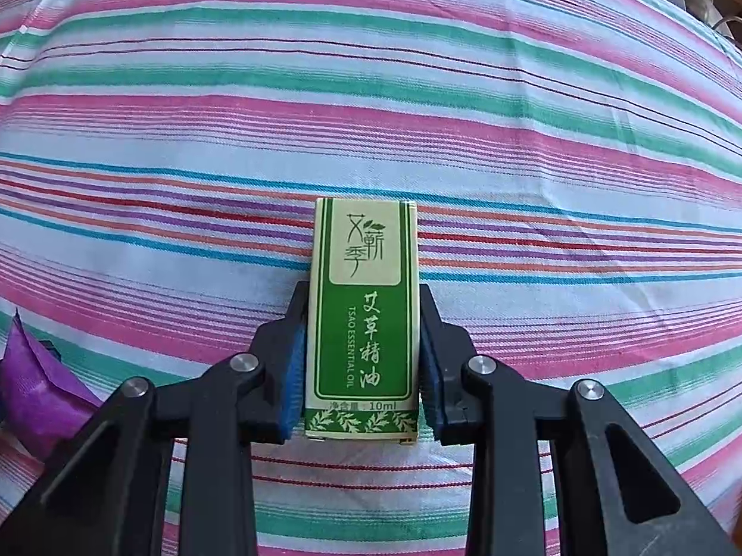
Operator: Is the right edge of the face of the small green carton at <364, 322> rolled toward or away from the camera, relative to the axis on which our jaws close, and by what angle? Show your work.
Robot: Normal (right, down, forward): [0.03, -0.22, -0.98]
Line between the fingertips: [1.00, 0.00, 0.03]
Result: 0°
